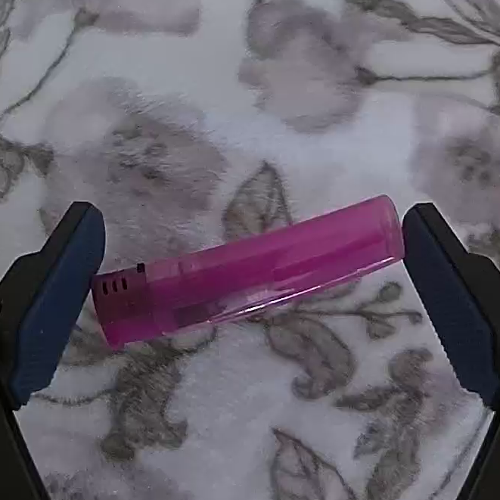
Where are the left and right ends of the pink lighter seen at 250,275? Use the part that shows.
97,314 and 399,222

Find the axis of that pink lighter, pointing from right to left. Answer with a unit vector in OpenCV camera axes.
[-0.95, 0.29, -0.11]

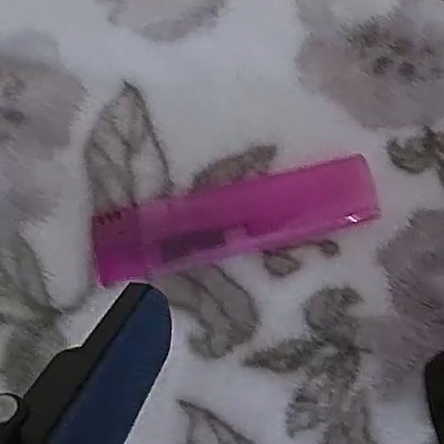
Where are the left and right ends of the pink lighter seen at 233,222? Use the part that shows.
91,254 and 374,187

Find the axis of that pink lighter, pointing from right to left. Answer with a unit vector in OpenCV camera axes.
[-0.97, 0.23, 0.01]

